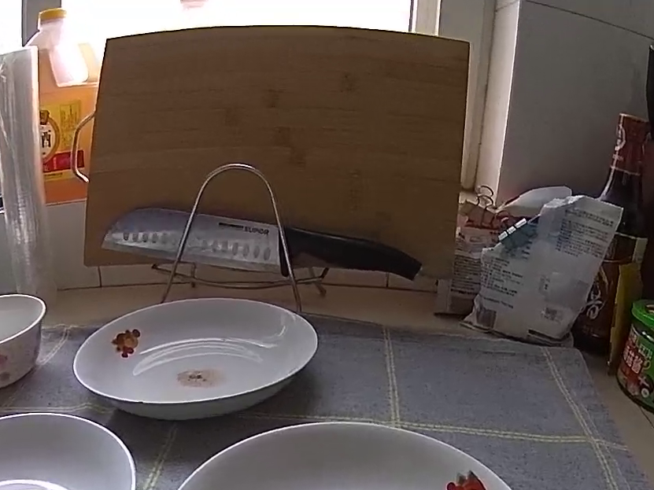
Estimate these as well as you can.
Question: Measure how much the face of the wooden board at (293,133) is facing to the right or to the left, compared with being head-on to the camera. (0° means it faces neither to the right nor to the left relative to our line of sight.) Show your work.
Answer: Normal (right, down, forward): x=-0.02, y=-0.05, z=-1.00
Result: left by 4 degrees

